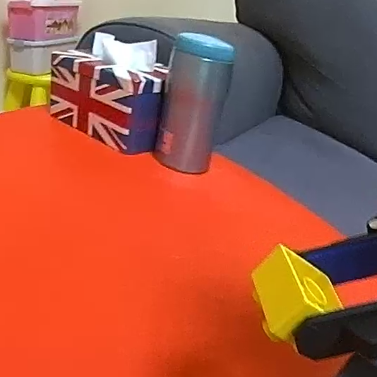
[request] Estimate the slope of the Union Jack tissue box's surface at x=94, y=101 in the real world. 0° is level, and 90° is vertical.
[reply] 89 degrees
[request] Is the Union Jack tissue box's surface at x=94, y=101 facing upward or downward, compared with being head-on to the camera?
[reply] downward
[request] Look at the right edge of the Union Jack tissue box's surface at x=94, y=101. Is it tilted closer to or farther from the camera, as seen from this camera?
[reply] closer to the camera
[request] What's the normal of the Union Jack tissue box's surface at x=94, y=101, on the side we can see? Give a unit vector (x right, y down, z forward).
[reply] (-0.66, 0.21, -0.72)
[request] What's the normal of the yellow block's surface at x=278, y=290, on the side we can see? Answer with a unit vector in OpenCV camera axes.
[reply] (-0.70, -0.53, -0.48)
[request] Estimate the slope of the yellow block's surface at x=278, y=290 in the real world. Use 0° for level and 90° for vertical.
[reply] 59 degrees
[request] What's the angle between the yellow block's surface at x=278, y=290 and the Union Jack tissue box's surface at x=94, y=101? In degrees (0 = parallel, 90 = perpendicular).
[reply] 46 degrees
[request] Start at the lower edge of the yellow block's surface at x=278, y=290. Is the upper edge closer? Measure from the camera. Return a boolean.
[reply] false
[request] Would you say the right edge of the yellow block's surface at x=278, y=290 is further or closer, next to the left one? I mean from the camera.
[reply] closer
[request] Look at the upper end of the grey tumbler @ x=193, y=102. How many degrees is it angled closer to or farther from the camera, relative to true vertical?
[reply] 0 degrees
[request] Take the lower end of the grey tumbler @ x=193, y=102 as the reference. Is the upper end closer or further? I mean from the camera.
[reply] closer
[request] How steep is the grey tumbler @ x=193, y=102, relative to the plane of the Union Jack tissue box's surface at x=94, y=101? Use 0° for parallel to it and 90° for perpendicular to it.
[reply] 0 degrees
